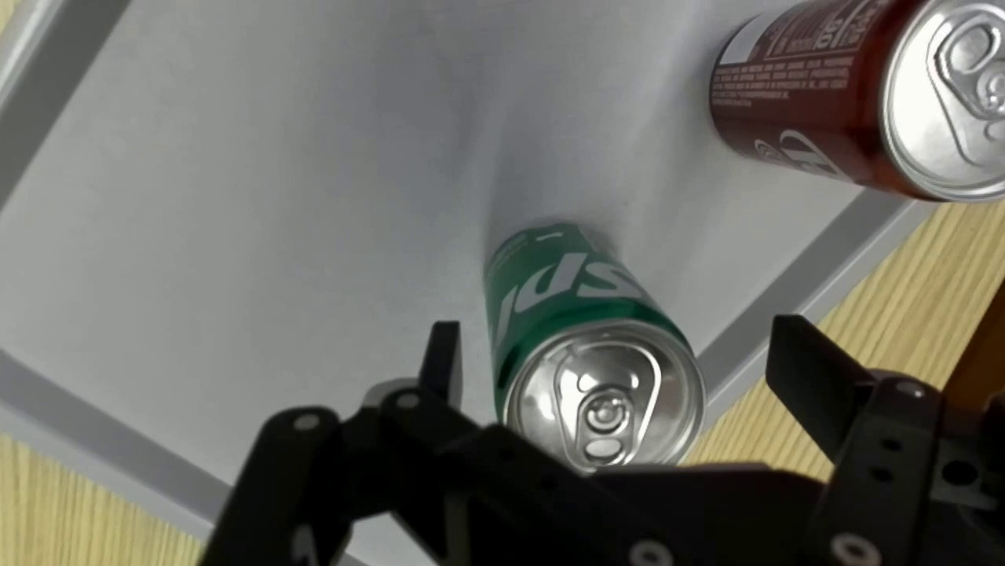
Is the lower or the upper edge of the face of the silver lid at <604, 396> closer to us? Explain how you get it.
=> Normal (right, down, forward): x=-0.03, y=0.29, z=-0.96
Result: The upper edge
